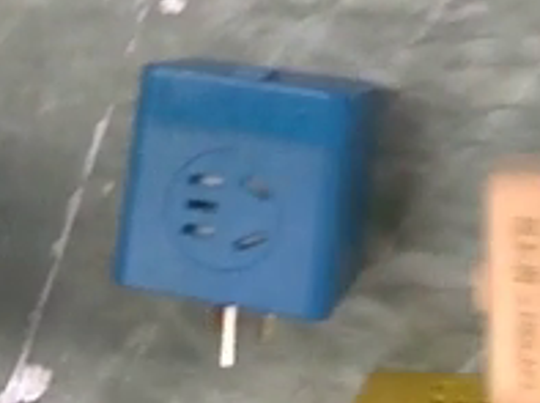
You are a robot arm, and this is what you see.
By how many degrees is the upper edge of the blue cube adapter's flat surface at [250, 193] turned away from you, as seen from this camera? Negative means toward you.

-6

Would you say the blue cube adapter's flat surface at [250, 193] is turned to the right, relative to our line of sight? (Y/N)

N

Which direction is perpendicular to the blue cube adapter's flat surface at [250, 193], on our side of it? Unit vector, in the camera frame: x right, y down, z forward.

(-0.25, 0.11, -0.96)

